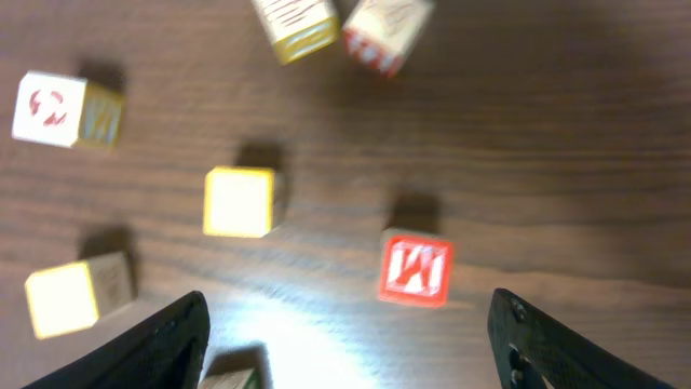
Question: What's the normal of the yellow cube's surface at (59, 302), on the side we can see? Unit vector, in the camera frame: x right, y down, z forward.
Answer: x=-0.01, y=0.02, z=-1.00

